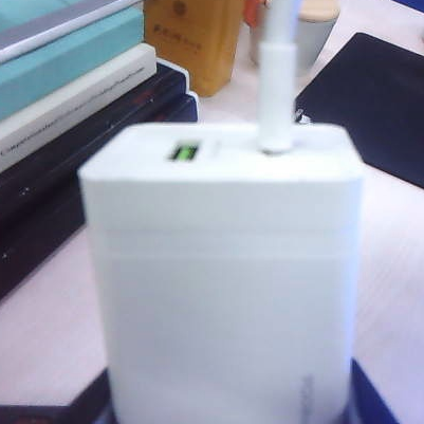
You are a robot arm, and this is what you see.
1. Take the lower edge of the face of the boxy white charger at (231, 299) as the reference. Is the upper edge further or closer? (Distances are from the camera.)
closer
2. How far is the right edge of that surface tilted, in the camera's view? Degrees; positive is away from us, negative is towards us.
-4
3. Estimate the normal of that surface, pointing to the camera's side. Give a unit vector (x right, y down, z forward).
[-0.10, 0.35, -0.93]
